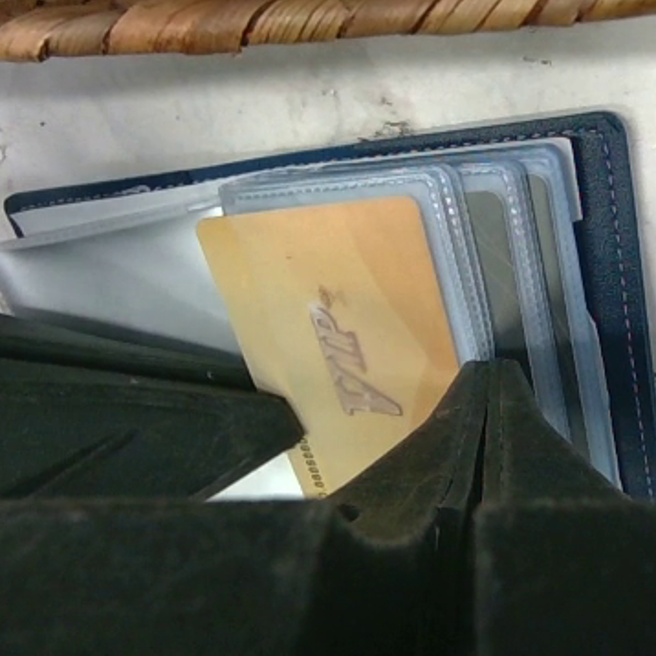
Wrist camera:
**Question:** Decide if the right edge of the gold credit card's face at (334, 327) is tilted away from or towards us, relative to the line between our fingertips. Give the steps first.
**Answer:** Normal (right, down, forward): [-0.51, 0.44, -0.73]
Line between the fingertips: [0.96, 0.00, -0.27]
Result: Towards us

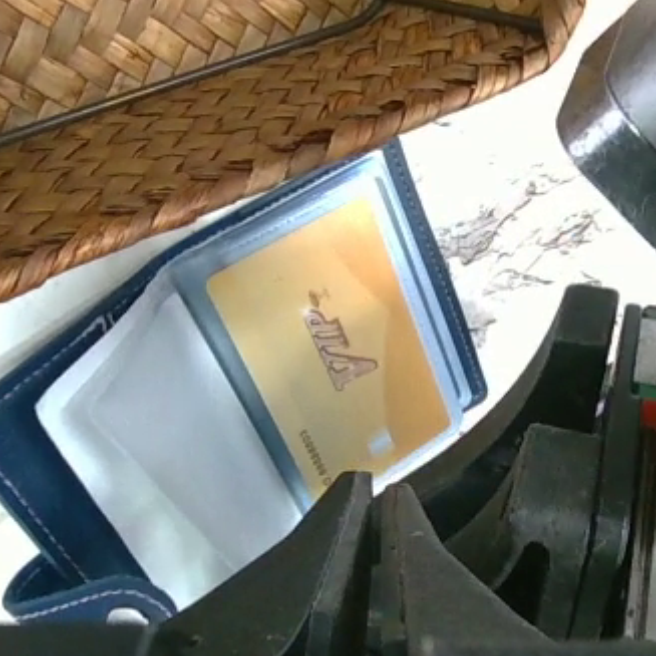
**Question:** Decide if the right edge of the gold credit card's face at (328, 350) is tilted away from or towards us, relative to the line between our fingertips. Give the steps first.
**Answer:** Normal (right, down, forward): [0.42, 0.22, -0.88]
Line between the fingertips: [1.00, -0.01, -0.10]
Result: Away from us

